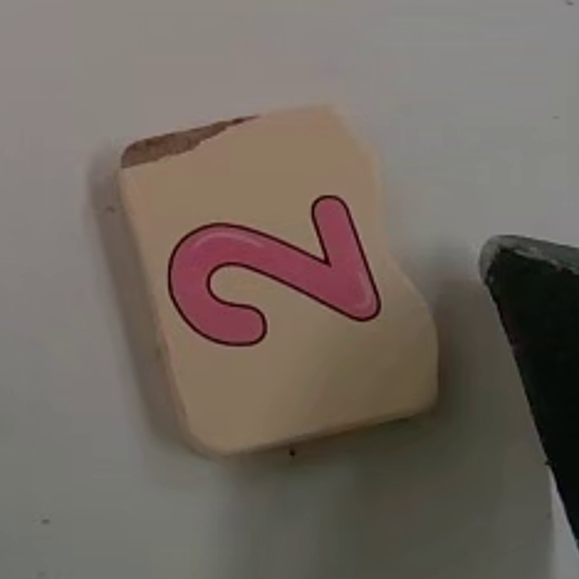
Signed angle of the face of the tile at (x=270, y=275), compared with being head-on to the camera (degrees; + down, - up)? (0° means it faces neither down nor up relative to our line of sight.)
-15
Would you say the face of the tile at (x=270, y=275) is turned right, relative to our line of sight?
yes
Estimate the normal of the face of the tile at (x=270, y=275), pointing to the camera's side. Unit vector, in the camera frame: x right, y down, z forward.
(0.20, -0.24, -0.95)
